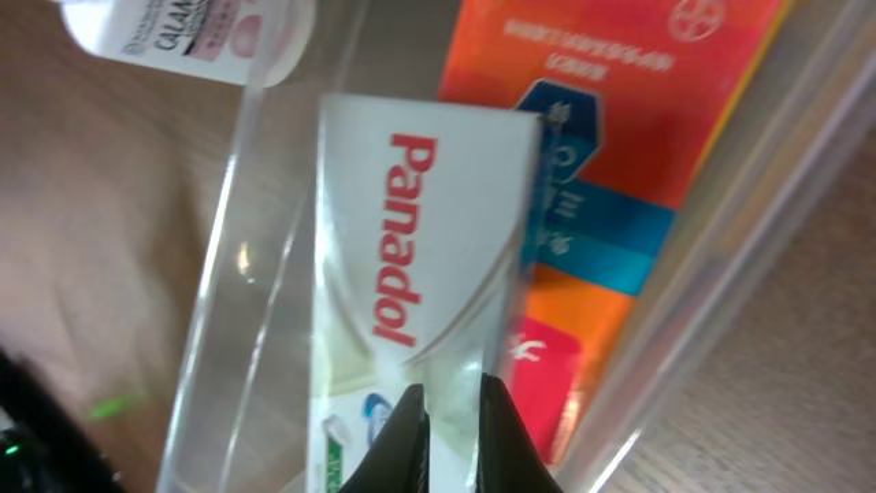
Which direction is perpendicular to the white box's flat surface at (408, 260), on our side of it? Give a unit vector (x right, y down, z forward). (-0.38, 0.22, -0.90)
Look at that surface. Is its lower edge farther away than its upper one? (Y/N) Y
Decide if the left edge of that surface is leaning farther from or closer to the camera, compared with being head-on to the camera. Farther
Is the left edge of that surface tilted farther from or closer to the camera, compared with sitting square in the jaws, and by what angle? Farther by 22 degrees
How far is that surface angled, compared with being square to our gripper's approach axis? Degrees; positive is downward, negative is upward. -11
